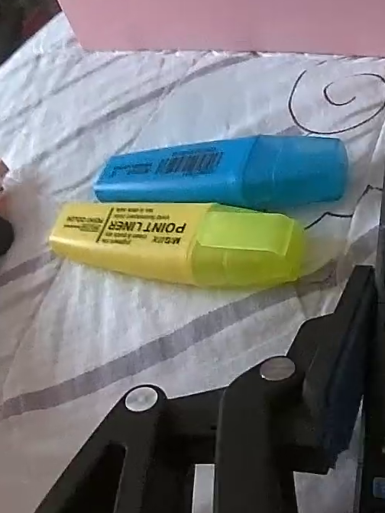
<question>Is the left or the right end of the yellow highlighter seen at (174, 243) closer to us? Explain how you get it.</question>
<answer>Ends: left (49, 230); right (302, 251)
Axis, right to left (right, down, forward): x=-0.82, y=-0.05, z=0.57
Result: The right end</answer>
